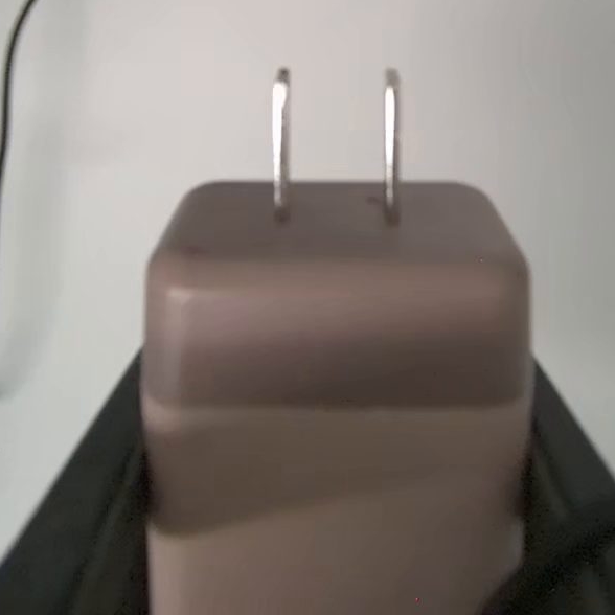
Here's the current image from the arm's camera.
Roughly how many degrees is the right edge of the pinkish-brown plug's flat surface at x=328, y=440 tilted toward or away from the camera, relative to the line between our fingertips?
0 degrees
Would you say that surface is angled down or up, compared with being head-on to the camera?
down
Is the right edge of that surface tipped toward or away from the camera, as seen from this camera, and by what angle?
0 degrees
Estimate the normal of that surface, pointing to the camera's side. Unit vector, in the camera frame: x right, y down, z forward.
x=-0.03, y=0.49, z=-0.87
